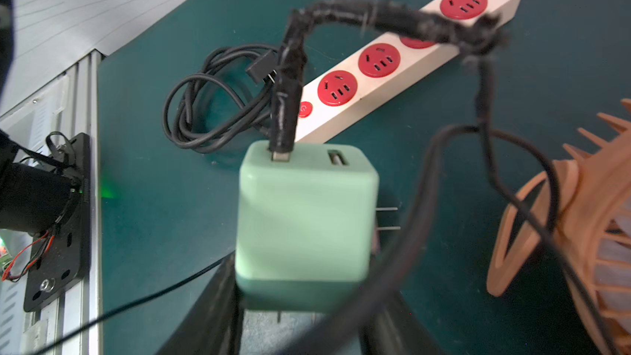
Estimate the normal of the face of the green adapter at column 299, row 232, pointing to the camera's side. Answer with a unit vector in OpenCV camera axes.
x=0.08, y=0.33, z=-0.94
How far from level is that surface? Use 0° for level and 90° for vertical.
43 degrees
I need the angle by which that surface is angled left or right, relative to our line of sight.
1 degree right
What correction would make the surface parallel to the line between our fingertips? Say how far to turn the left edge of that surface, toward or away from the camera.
0 degrees
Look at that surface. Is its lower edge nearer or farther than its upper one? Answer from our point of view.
farther
